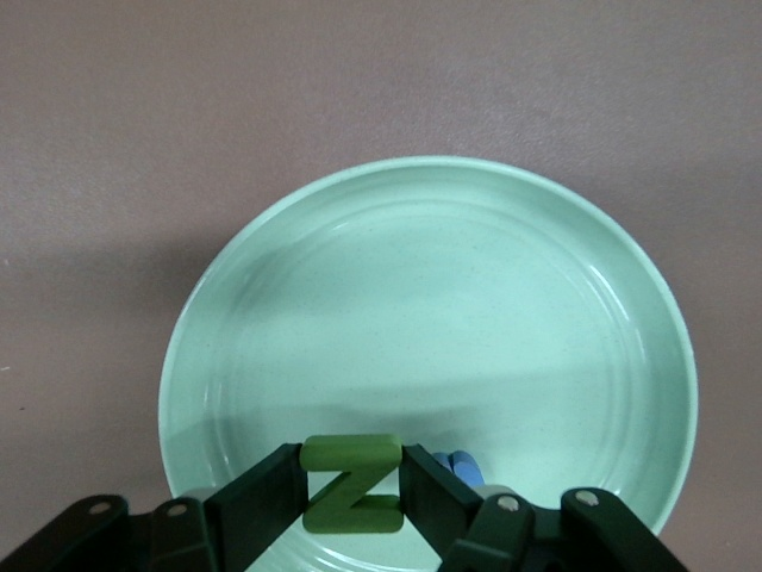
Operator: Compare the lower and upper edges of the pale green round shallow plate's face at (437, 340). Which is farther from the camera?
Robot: Lower.
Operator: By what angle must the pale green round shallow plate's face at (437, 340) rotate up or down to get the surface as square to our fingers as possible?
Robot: Turn it up by 4°.
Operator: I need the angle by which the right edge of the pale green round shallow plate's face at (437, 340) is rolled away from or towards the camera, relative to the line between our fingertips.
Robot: 0°.
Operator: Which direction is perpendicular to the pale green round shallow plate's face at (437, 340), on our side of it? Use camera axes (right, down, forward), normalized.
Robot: [0.00, 0.18, -0.98]
